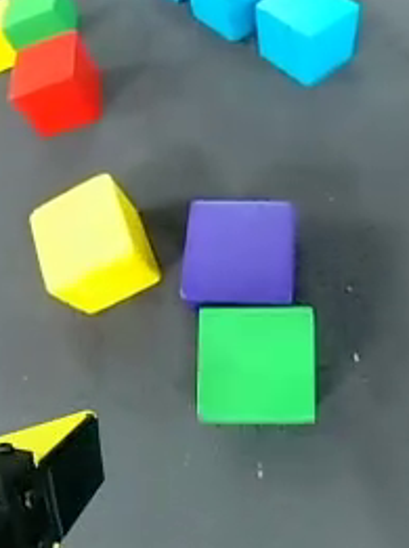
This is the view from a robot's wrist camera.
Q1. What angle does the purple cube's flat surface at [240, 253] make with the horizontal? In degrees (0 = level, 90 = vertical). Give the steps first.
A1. Normal (right, down, forward): [-0.19, -0.28, -0.94]
Up: [-0.19, -0.28, -0.94]
Result: 0 degrees

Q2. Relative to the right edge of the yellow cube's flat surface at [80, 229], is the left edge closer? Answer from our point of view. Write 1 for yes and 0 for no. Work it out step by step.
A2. Normal (right, down, forward): [-0.18, -0.28, -0.94]
Result: 0

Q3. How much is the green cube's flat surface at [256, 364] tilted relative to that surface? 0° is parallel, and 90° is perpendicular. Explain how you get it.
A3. Normal (right, down, forward): [-0.18, -0.27, -0.95]
Other normal: [-0.18, -0.28, -0.94]
Result: 1 degree

